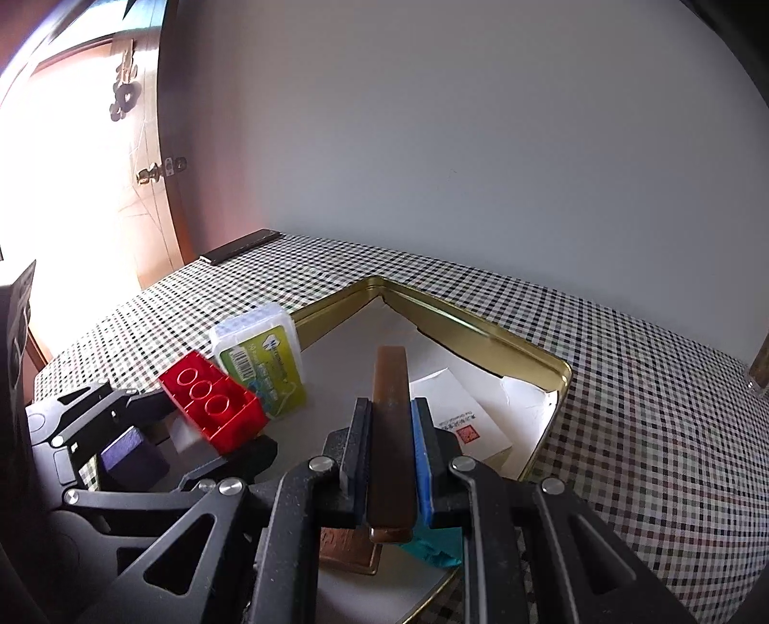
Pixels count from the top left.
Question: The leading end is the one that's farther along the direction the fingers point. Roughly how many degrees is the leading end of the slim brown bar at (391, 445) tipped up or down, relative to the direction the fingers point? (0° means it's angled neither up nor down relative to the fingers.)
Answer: Up by 22 deg.

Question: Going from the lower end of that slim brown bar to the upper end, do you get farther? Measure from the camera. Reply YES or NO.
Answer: YES

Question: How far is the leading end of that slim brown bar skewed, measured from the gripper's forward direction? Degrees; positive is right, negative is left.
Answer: 1

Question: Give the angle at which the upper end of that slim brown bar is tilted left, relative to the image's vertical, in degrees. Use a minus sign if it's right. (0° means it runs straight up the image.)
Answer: -1

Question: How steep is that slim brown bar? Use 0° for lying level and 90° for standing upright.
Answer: 0 deg.

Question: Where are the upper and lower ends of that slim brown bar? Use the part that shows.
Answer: (392, 346) and (390, 542)

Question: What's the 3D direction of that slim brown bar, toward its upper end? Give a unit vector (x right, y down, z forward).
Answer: [0.03, -0.55, 0.84]

